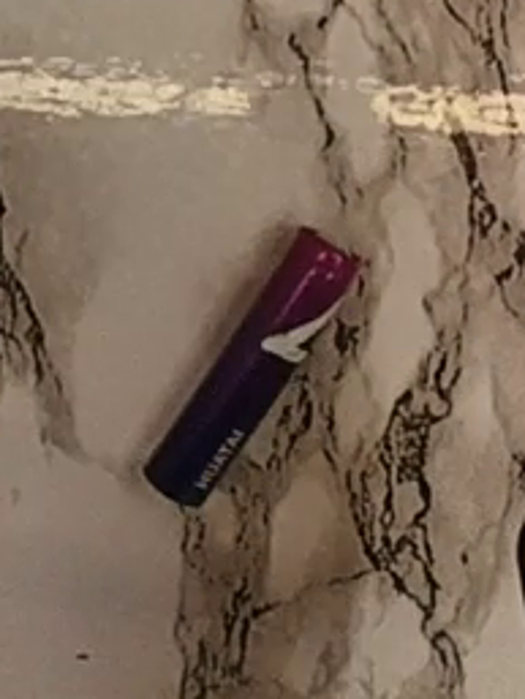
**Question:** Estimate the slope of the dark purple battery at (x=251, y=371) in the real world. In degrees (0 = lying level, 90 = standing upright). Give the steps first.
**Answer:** Ends: upper (x=333, y=244); lower (x=166, y=496)
Axis, lower to upper (right, down, forward): (0.53, -0.82, -0.21)
Up: (-0.05, 0.22, -0.97)
Result: 0°

